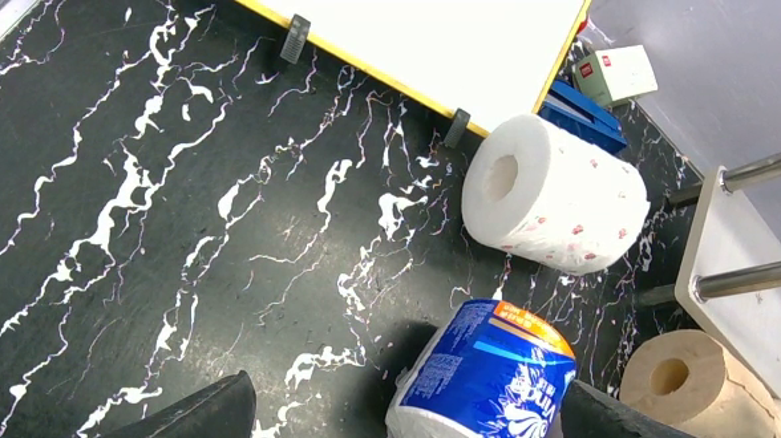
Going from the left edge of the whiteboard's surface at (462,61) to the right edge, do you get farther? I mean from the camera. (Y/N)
Y
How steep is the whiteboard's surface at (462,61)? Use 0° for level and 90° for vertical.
30 degrees
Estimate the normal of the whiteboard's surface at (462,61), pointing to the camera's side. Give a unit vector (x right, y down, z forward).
(0.38, 0.19, -0.91)
